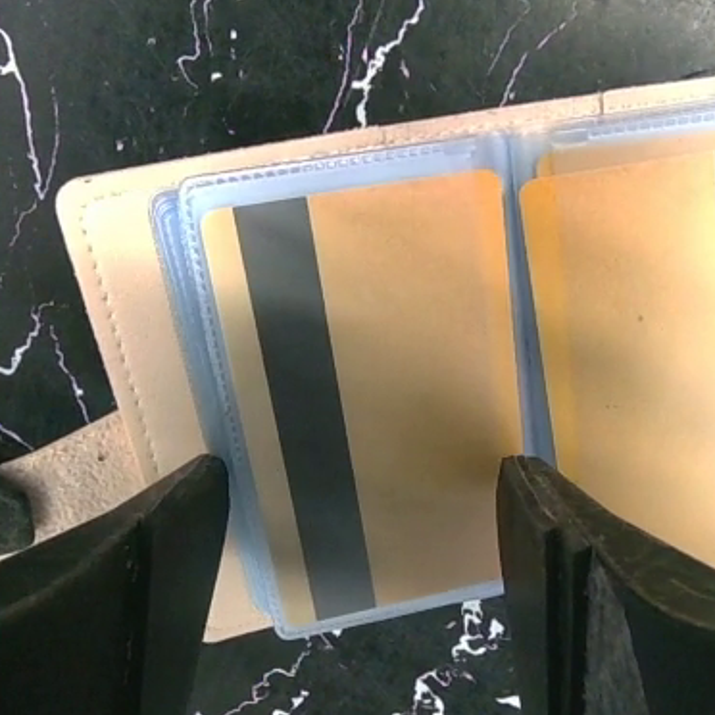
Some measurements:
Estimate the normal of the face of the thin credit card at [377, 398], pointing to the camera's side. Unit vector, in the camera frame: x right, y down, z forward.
x=0.01, y=0.33, z=-0.94
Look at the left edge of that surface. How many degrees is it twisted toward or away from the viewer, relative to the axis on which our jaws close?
toward by 2 deg
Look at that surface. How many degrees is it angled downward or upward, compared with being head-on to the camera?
down by 23 deg
